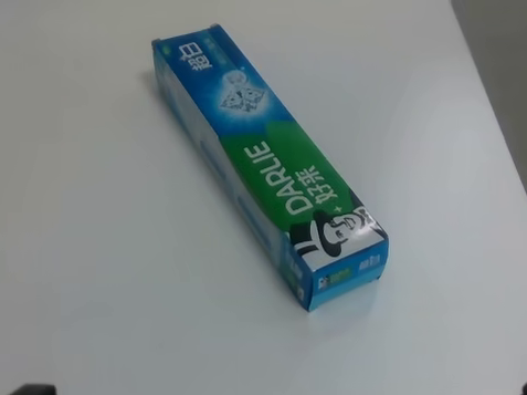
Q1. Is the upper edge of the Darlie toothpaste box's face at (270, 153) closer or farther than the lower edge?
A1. Farther

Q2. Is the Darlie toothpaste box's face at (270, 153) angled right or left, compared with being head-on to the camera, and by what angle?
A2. Right by 1°

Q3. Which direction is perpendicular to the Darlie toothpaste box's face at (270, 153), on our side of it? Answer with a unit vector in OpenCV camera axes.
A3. x=0.01, y=-0.64, z=-0.77

